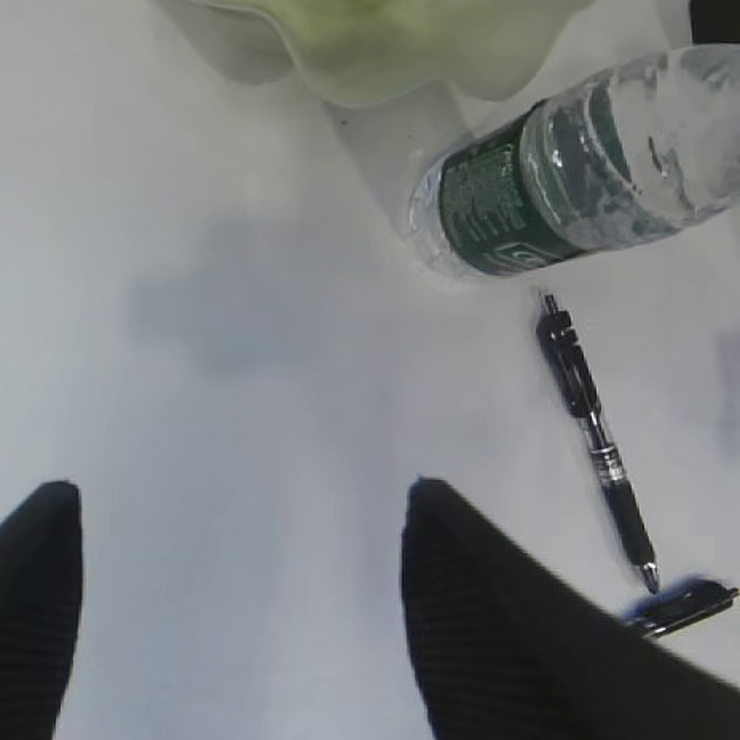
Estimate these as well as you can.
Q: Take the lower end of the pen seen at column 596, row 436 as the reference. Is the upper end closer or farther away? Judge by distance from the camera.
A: Closer
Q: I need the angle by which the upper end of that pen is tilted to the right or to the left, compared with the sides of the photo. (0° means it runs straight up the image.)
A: 21 degrees to the left
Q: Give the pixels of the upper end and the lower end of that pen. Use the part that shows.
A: column 541, row 295 and column 656, row 592
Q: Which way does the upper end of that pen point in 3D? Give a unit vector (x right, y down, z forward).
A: (-0.35, -0.93, -0.14)
